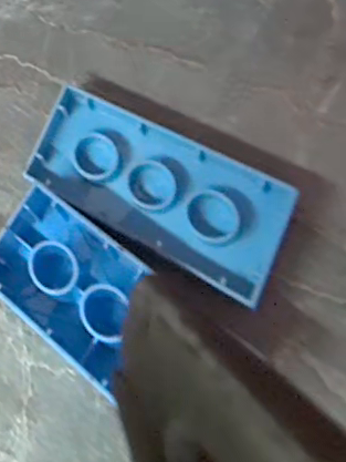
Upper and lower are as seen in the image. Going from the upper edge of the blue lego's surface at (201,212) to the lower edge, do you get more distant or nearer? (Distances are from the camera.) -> Nearer
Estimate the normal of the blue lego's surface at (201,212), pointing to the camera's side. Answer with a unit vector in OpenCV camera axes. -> [-0.11, -0.20, -0.97]
